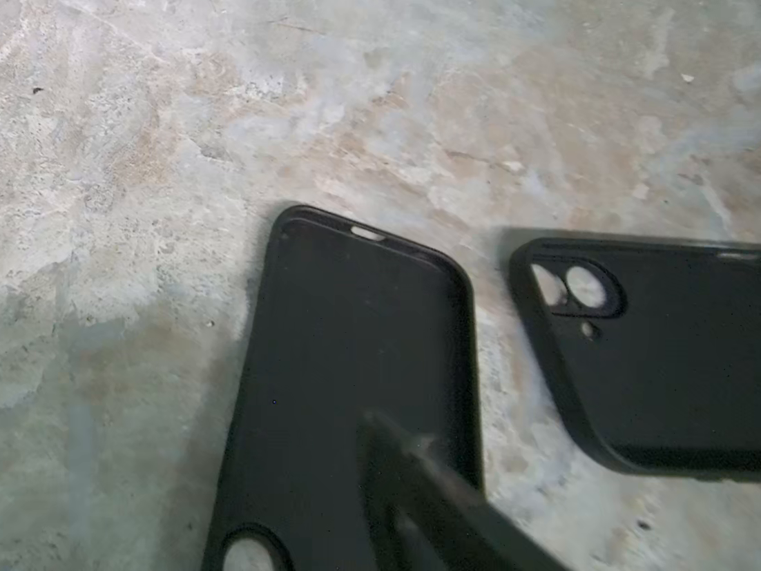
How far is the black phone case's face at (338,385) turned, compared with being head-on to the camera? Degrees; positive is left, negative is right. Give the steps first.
Normal (right, down, forward): (0.45, -0.40, -0.80)
Result: -24
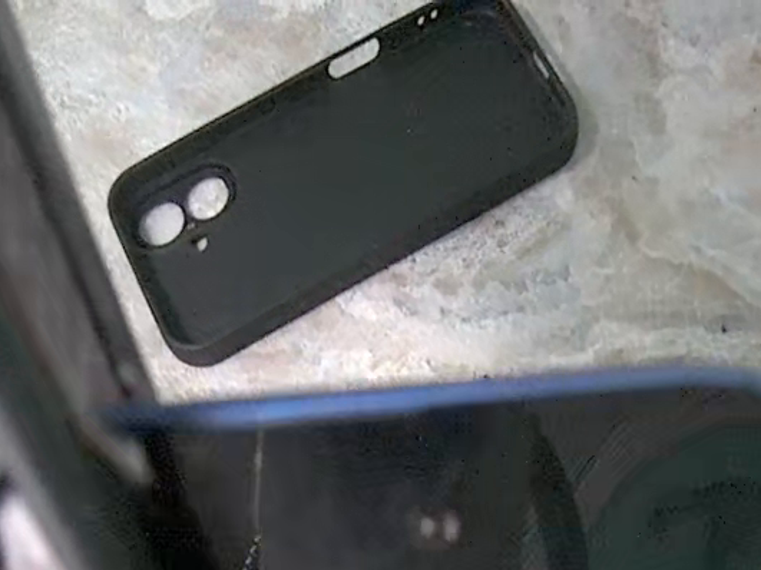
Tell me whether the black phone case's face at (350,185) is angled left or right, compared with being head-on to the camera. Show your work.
Normal (right, down, forward): (-0.19, -0.65, -0.74)
Result: Left.
